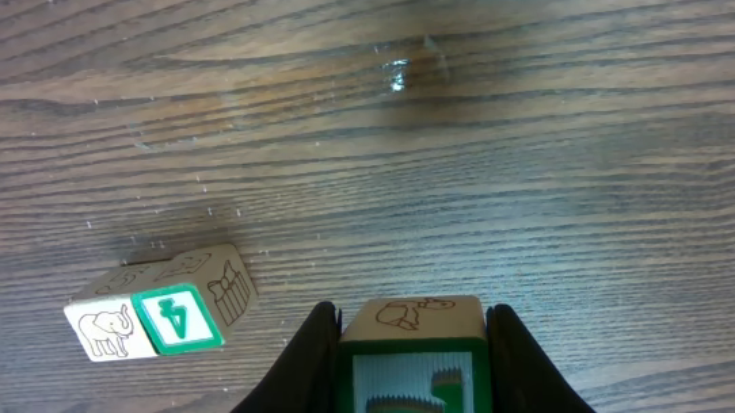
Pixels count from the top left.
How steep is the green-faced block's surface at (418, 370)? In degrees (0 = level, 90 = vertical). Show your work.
Normal (right, down, forward): [-0.16, 0.08, -0.98]
Up: [-0.22, 0.41, -0.89]
Result: 20°
